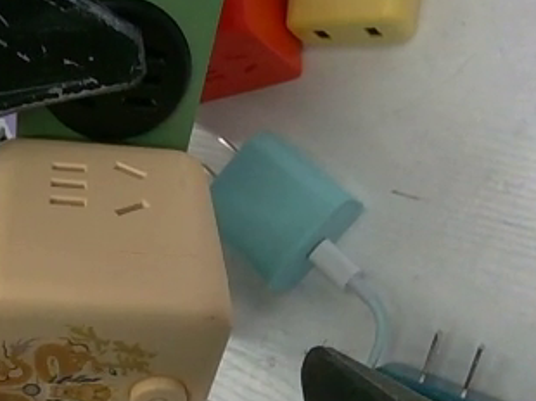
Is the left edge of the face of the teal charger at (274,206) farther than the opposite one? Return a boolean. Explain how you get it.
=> Normal (right, down, forward): x=-0.36, y=-0.14, z=-0.92
Result: True
